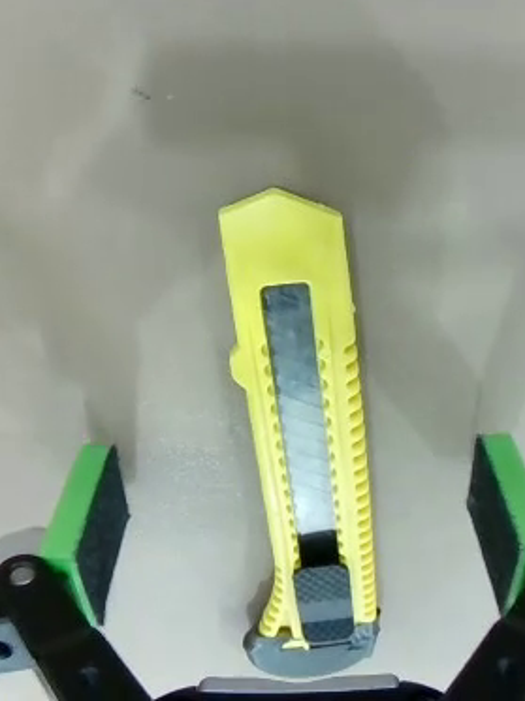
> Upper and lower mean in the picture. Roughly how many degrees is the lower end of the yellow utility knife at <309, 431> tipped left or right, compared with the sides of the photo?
Right by 7 degrees.
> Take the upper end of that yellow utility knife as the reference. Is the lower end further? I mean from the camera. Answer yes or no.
Yes.
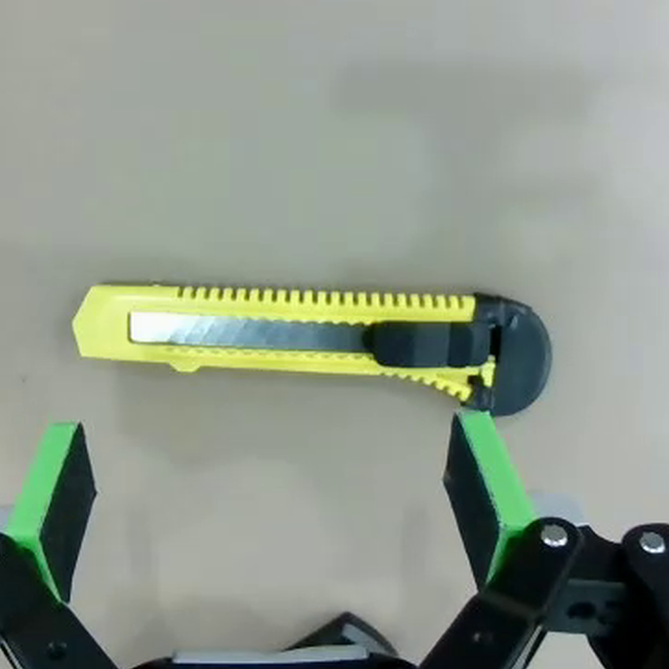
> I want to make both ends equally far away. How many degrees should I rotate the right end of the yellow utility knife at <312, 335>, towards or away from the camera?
Turn it towards the camera by 2 degrees.
